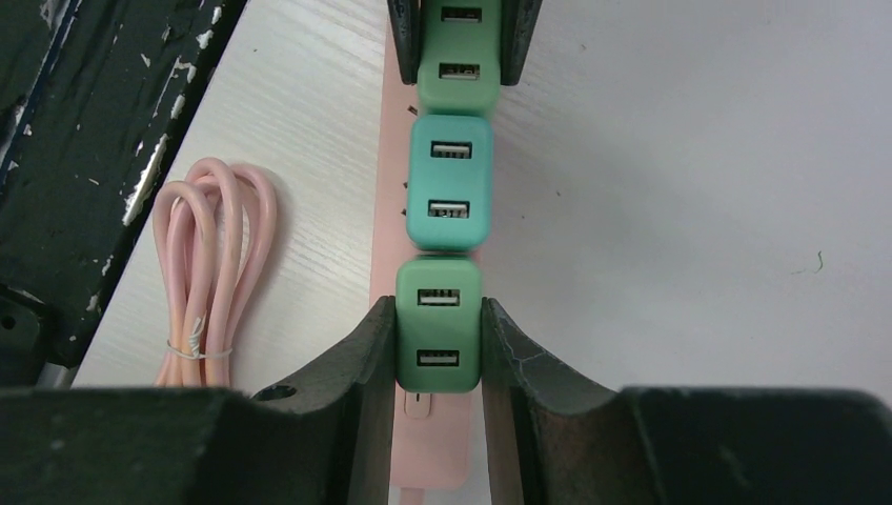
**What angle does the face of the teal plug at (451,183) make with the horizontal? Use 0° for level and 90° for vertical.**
7°

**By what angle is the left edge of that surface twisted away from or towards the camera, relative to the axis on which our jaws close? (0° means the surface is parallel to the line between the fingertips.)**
towards the camera by 5°

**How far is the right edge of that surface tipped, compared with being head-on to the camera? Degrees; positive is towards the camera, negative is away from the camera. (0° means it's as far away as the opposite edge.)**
-6

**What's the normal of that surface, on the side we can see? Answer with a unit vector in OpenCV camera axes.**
[0.09, -0.03, -1.00]

